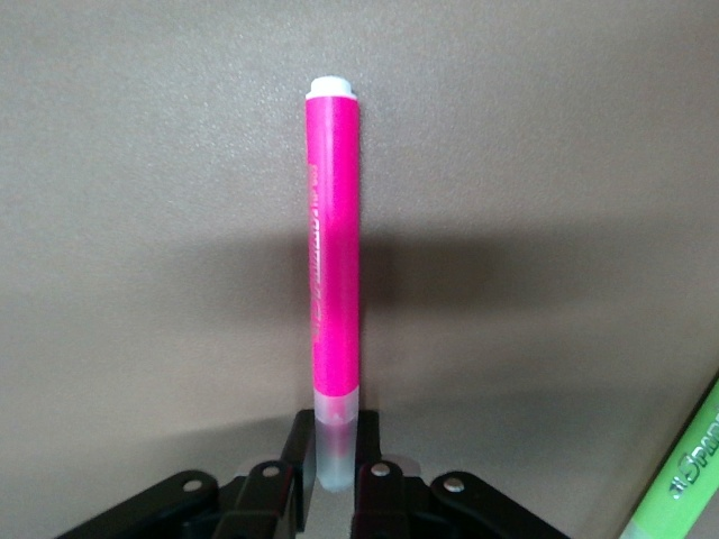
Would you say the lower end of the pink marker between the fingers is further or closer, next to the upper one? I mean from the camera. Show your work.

Ends: lower (337, 490); upper (331, 76)
Axis, upper to lower (right, down, forward): (0.00, 0.97, 0.25)
Result: further

